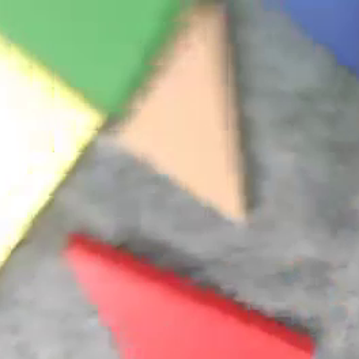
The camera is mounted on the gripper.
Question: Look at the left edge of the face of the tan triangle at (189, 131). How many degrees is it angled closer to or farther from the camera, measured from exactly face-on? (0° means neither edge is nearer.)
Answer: farther by 5 deg

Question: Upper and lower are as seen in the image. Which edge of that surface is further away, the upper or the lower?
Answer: lower

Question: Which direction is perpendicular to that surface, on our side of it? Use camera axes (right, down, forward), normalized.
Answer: (-0.11, 0.35, -0.93)

